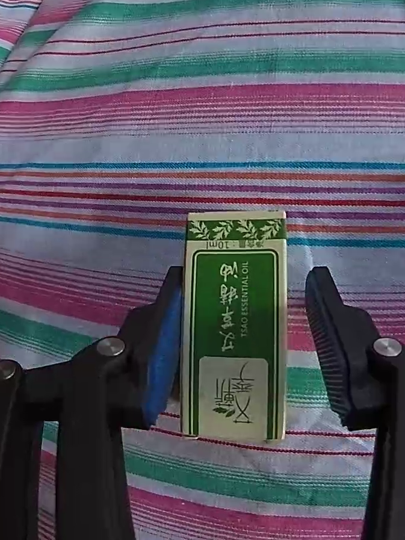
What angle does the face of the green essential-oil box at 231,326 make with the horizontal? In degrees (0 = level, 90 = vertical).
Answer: 5 degrees
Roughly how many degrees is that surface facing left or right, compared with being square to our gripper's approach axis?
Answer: left by 8 degrees
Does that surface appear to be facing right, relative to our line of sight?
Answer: no
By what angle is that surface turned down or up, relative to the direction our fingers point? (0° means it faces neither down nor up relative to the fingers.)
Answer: up by 37 degrees
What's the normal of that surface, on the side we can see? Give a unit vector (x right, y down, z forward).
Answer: [-0.22, -0.15, -0.97]
